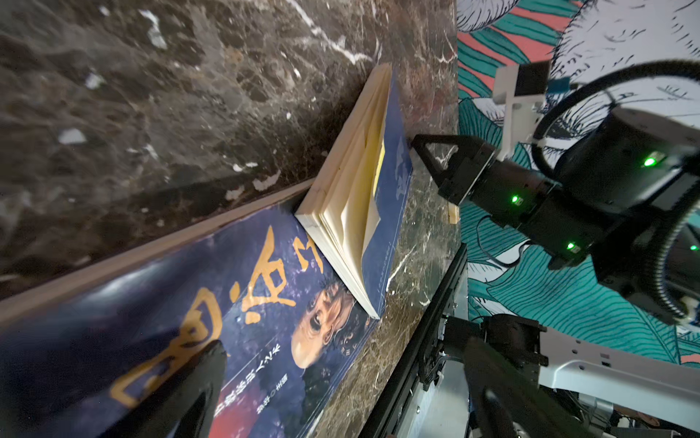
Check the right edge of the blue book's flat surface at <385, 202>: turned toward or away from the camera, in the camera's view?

away

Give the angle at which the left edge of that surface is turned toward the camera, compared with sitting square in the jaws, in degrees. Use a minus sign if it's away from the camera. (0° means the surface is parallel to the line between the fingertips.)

63

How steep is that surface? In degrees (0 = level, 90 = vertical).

10 degrees

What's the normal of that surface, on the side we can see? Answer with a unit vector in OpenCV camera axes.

[0.91, 0.04, -0.41]

